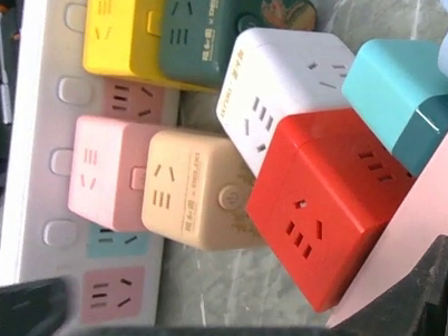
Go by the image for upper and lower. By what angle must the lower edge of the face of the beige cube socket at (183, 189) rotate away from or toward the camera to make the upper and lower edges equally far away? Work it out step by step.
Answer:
Normal (right, down, forward): (-0.82, -0.05, -0.56)
Result: Turn it away from the camera by 3°.
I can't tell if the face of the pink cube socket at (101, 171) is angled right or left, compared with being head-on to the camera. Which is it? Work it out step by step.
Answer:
Normal (right, down, forward): (-0.84, -0.05, -0.54)
Result: Left.
